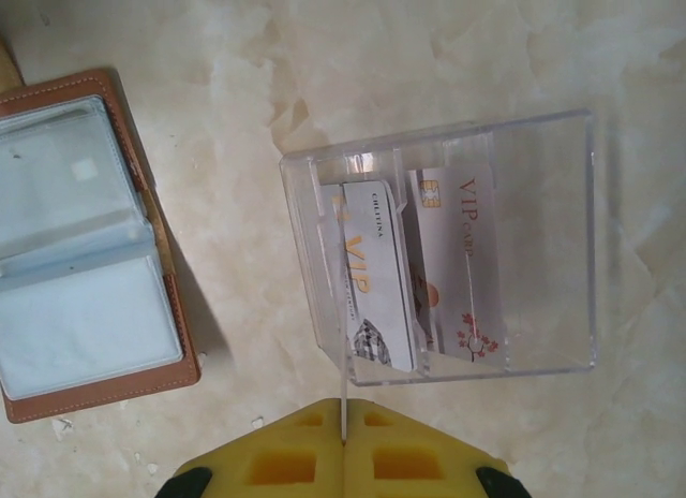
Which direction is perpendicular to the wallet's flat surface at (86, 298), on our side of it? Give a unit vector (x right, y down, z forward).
x=0.02, y=0.16, z=-0.99

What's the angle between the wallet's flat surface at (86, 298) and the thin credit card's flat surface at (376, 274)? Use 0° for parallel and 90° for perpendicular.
45 deg.

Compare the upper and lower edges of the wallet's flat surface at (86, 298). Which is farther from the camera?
Lower.

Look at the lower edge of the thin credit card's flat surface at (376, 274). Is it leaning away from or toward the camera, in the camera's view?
Away.

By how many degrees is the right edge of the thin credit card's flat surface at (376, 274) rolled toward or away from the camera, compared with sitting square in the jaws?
43 deg toward.

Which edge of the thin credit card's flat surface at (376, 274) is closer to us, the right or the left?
Right.

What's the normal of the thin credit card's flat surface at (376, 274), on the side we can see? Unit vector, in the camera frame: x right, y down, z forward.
x=-0.68, y=0.29, z=-0.67

